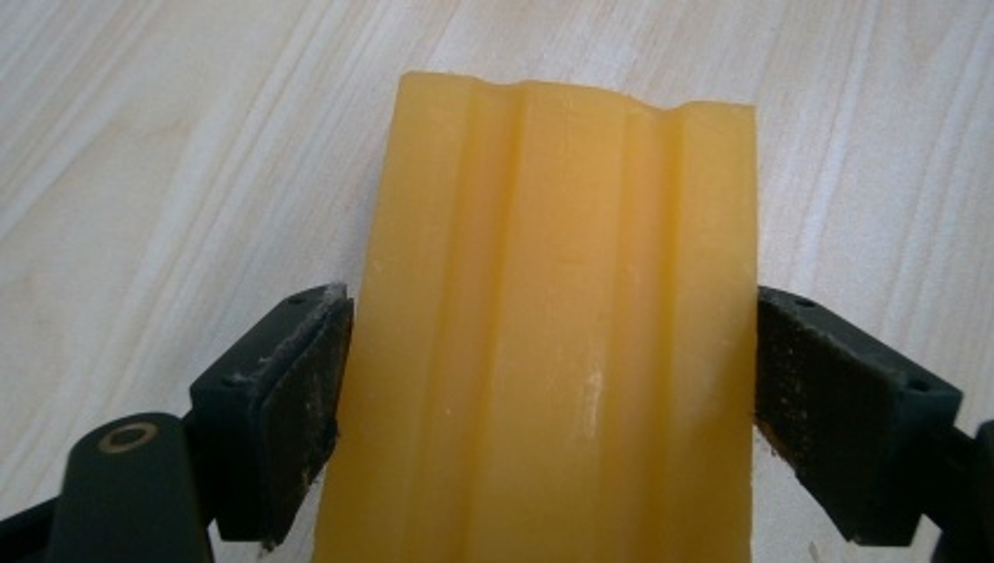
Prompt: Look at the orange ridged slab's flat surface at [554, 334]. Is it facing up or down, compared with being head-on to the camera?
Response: up

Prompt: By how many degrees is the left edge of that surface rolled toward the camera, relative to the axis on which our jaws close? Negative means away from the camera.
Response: -1

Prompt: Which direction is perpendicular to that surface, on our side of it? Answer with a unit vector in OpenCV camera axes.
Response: (-0.01, -0.24, -0.97)

